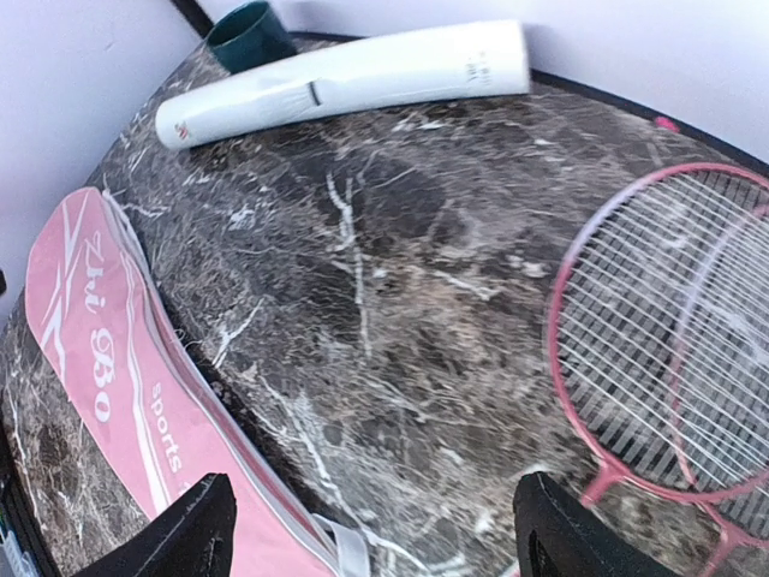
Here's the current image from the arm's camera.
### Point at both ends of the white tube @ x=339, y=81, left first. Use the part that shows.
x=157, y=134 and x=527, y=55

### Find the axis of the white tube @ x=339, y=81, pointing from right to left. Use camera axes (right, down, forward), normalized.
[-0.94, 0.00, 0.34]

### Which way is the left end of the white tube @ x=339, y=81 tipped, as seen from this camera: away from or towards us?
Away.

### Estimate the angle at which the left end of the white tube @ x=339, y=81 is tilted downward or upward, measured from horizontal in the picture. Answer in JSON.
{"direction": "down", "degrees": 12}

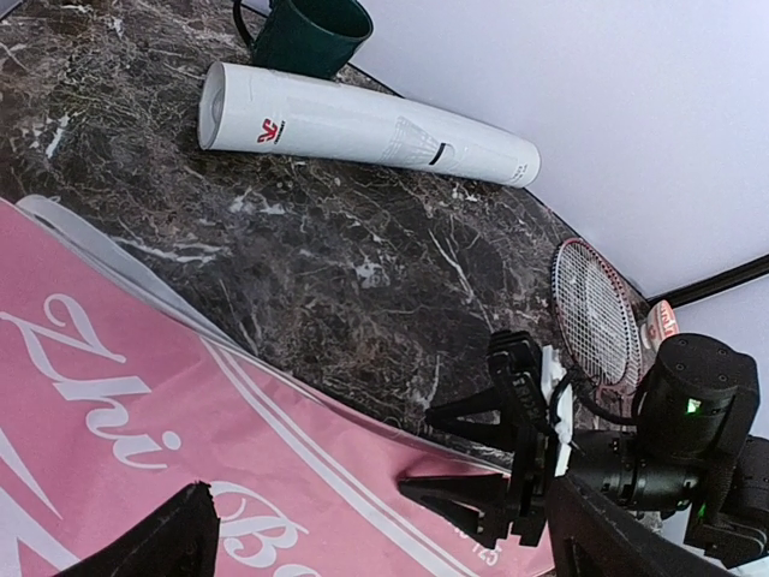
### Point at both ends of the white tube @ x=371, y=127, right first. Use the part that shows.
x=538, y=168 and x=199, y=103

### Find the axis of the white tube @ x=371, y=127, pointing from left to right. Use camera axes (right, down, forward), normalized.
[0.77, -0.08, 0.63]

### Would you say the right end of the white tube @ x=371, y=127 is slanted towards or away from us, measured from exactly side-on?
Away.

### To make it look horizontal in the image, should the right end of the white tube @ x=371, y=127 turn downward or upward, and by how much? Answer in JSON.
{"turn": "up", "degrees": 11}

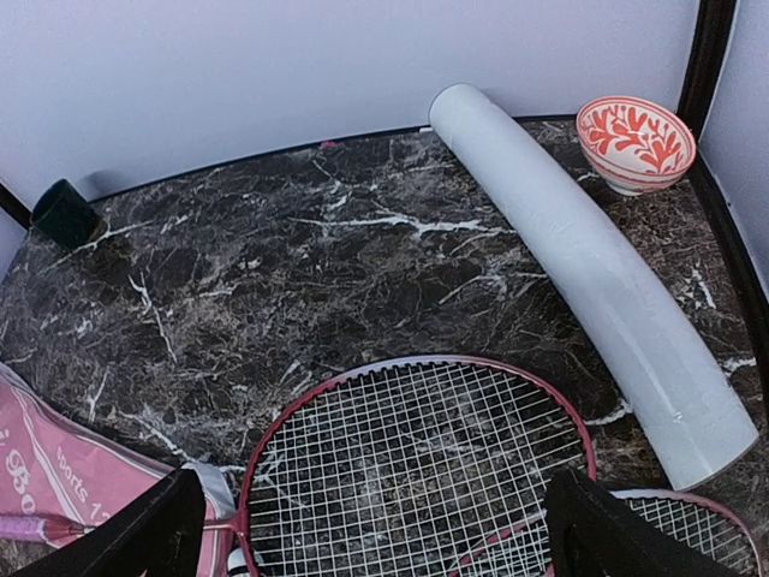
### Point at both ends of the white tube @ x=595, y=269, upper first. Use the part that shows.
x=442, y=92 and x=717, y=472

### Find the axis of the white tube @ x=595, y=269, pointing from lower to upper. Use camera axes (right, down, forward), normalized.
[-0.33, -0.76, 0.56]

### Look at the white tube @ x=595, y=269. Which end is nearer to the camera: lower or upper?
Lower.

